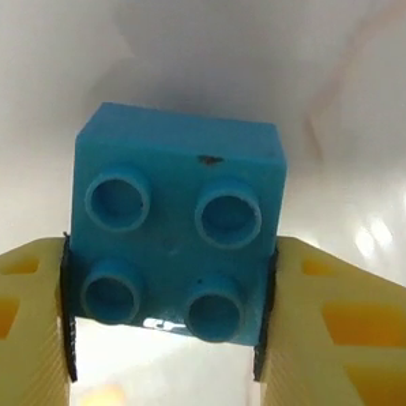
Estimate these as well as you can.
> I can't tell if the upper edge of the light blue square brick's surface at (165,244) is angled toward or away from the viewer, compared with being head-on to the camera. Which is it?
Toward.
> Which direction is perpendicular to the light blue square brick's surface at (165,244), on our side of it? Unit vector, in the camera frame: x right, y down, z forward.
(-0.02, 0.35, -0.94)
